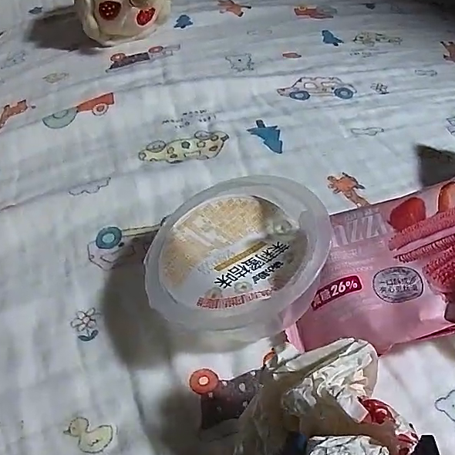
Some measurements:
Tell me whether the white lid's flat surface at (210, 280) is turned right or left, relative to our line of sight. left
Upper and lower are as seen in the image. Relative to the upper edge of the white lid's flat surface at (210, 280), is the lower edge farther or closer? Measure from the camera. closer
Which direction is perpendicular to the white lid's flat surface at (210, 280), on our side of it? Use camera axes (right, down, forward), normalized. (-0.22, -0.70, -0.68)
